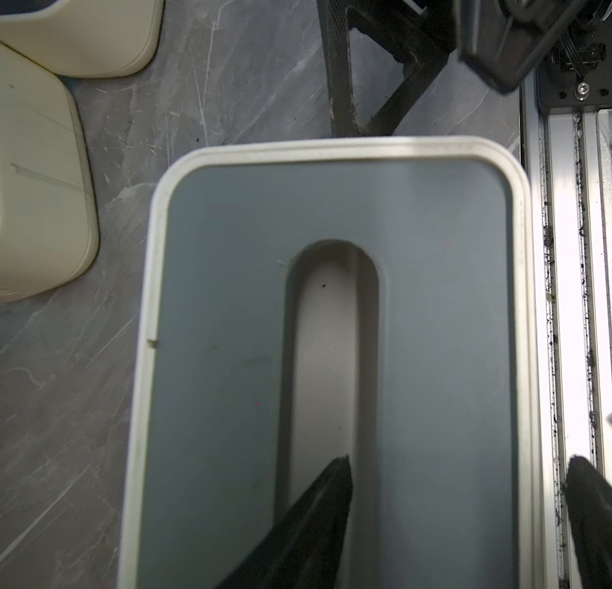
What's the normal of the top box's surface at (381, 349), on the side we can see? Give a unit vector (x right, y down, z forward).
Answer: [-0.46, -0.15, -0.88]
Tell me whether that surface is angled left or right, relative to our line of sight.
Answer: Left.
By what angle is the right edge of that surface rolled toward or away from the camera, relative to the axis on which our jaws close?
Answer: 2° toward the camera.
